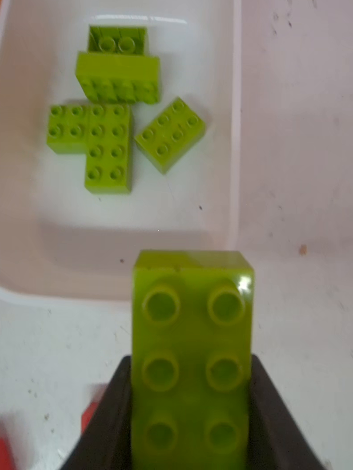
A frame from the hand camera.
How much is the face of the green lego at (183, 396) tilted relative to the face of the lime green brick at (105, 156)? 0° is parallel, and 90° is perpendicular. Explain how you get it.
Normal (right, down, forward): x=0.03, y=0.15, z=-0.99
Other normal: x=0.00, y=-0.11, z=-0.99
Result: 15 degrees

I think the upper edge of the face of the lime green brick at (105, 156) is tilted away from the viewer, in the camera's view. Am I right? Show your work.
Normal (right, down, forward): x=0.00, y=-0.11, z=-0.99
Result: yes

